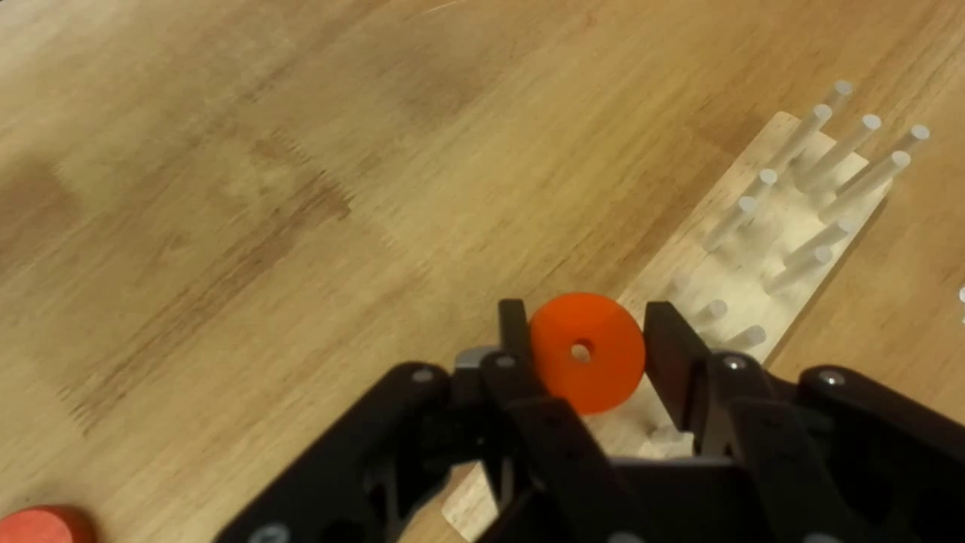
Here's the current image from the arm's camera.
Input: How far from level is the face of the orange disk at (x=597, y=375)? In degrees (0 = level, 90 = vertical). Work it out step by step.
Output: Normal (right, down, forward): x=-0.03, y=-0.28, z=-0.96
Up: x=-0.02, y=-0.37, z=-0.93
Result: 5 degrees
